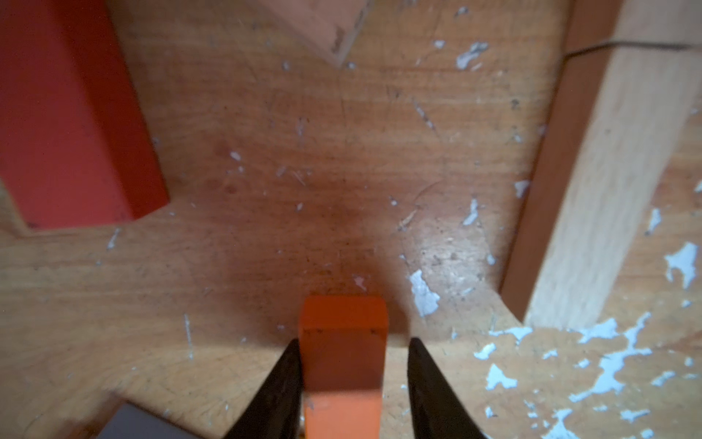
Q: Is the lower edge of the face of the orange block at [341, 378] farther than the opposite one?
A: Yes.
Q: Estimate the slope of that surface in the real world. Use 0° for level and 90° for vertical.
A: 1°.
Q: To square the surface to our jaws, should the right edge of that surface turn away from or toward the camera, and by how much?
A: Turn it 1° toward the camera.
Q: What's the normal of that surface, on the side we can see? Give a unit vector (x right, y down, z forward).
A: [0.01, 0.35, -0.94]
